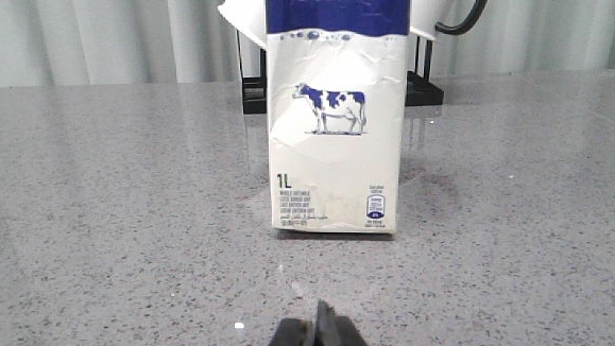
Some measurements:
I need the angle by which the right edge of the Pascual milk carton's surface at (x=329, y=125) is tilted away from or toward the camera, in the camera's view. 3 degrees toward
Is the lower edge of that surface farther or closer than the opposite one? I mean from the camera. farther
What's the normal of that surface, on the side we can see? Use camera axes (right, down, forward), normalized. (-0.09, 0.31, -0.95)
